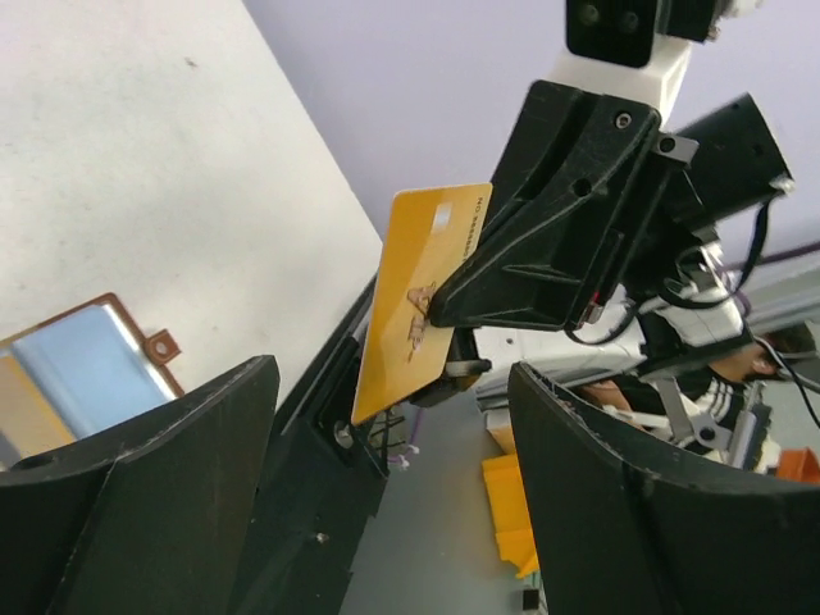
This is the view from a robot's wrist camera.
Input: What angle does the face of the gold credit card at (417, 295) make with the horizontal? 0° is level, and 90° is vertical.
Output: 44 degrees
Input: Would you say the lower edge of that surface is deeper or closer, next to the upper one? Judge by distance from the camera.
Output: deeper
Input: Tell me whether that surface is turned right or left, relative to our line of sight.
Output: right
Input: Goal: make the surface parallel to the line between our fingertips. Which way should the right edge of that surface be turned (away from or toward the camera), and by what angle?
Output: turn it 48 degrees toward the camera
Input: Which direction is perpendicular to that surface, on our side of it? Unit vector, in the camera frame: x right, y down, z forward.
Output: [0.74, 0.40, -0.54]
